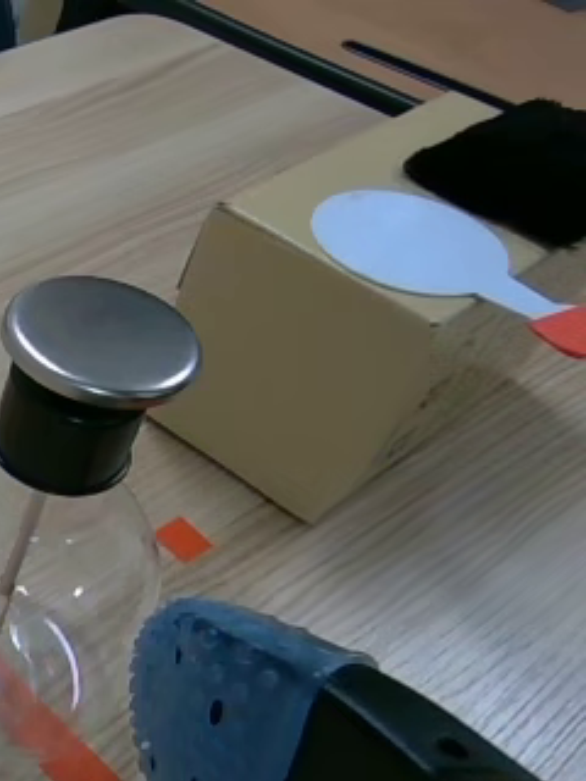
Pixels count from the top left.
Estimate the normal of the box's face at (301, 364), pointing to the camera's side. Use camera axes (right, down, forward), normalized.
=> [-0.48, 0.34, -0.81]
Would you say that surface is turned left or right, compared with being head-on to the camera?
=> Left.
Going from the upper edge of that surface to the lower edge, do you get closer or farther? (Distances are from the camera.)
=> Farther.
